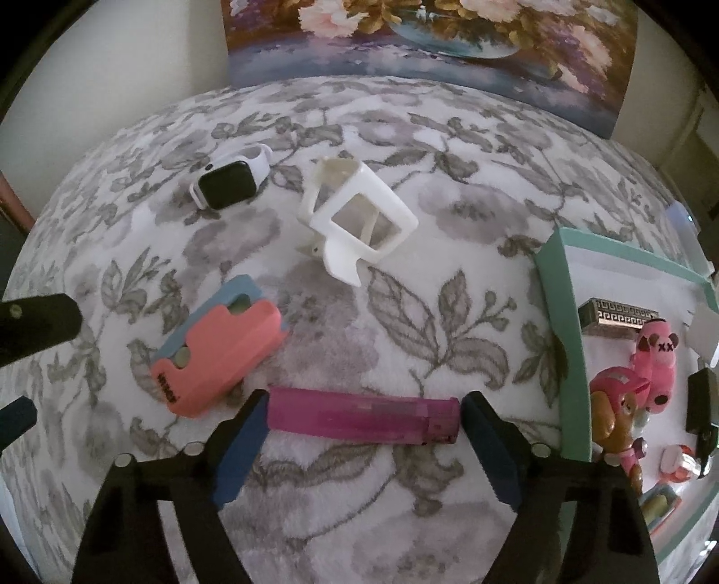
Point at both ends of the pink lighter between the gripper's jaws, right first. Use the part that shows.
<459, 424> and <267, 404>

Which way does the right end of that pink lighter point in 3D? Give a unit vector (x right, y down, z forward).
[0.99, 0.08, -0.09]

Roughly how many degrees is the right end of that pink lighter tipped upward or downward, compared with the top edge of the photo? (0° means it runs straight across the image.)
down by 6°

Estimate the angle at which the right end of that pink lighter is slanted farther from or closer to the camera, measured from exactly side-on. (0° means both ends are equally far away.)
closer by 2°

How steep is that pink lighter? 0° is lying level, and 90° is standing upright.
1°

